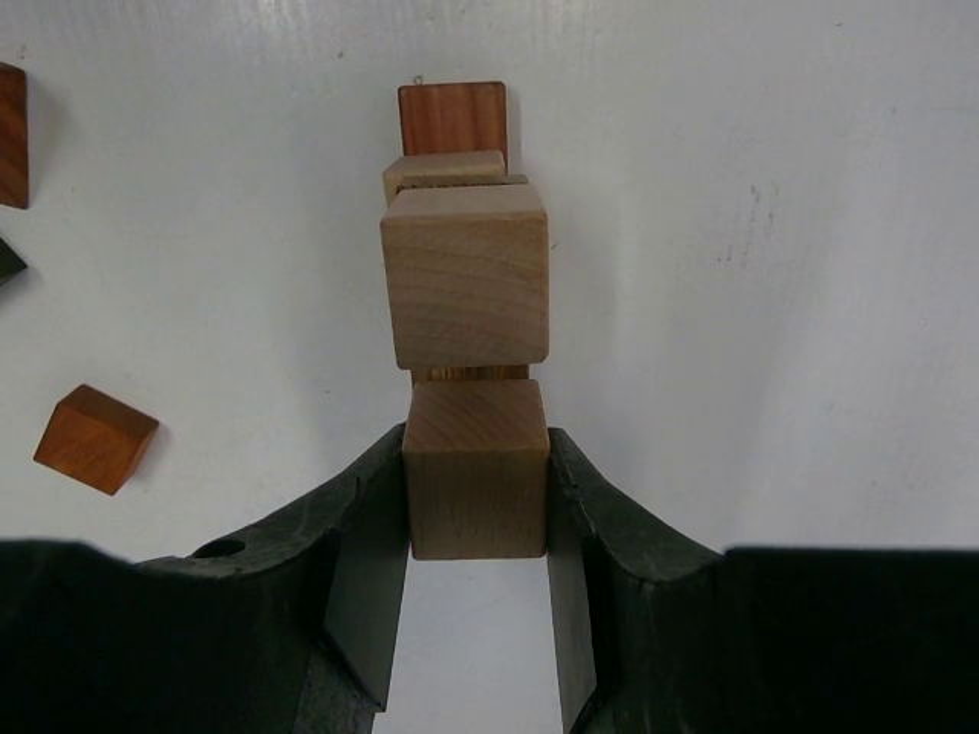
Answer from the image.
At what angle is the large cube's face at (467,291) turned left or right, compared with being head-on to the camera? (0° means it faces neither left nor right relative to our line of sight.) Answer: left by 2 deg
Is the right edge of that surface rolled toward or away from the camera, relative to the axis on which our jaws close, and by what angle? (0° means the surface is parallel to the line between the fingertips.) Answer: away by 2 deg
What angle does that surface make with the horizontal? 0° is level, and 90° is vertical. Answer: 1 deg
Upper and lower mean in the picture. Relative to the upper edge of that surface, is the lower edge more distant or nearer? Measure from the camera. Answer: more distant
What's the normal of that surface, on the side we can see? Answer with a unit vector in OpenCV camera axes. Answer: [0.00, 0.43, -0.90]
